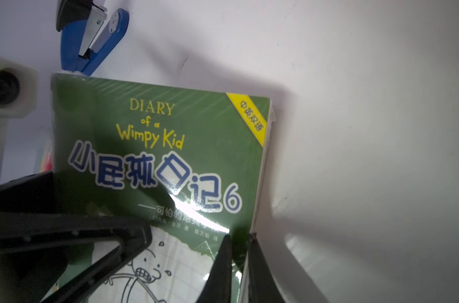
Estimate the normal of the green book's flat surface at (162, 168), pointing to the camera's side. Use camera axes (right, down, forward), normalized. [-0.30, 0.07, -0.95]
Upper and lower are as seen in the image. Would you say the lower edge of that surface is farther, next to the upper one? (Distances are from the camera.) Yes
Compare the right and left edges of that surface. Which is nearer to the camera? Right
